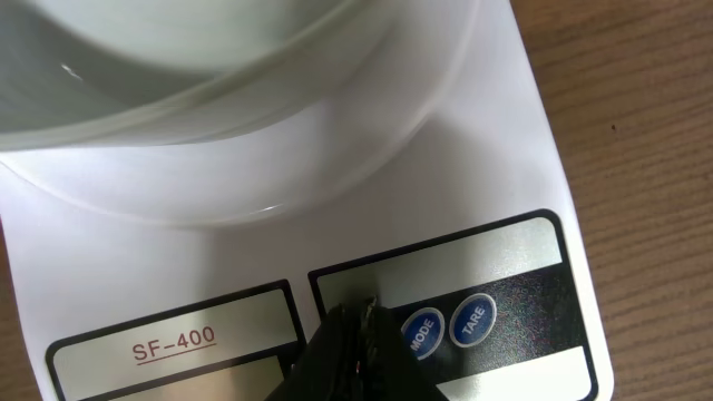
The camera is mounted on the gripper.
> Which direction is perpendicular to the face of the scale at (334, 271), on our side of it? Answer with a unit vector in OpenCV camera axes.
[0.00, 0.01, -1.00]
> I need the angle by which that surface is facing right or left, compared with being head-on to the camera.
4 deg left
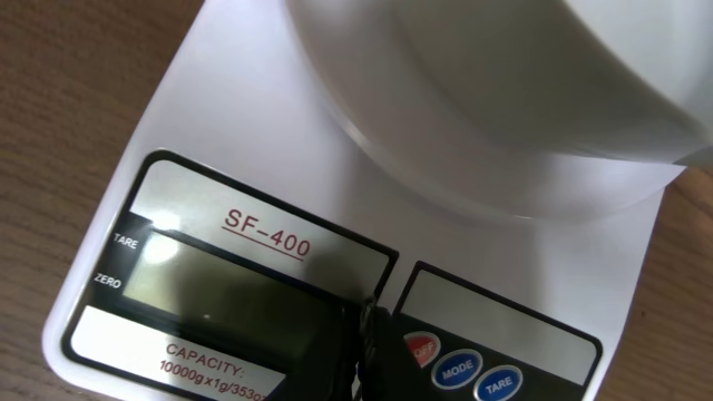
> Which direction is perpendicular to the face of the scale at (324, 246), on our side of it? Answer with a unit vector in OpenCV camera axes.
[0.17, 0.02, -0.98]
